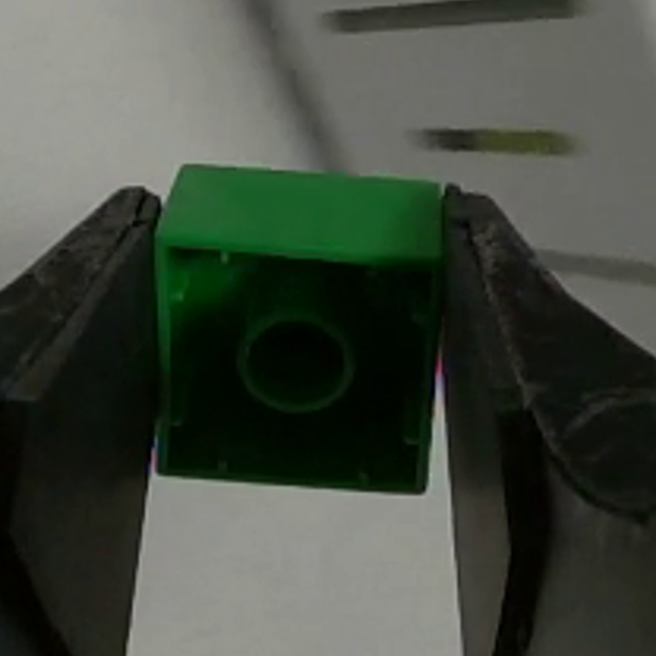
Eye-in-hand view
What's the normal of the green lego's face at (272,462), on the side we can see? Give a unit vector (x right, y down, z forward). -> [-0.02, 0.47, -0.88]
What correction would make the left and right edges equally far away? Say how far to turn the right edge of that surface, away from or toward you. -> turn it away from me by 4 deg
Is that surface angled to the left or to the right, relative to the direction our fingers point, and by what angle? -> 0 deg
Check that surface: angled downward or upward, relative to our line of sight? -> downward
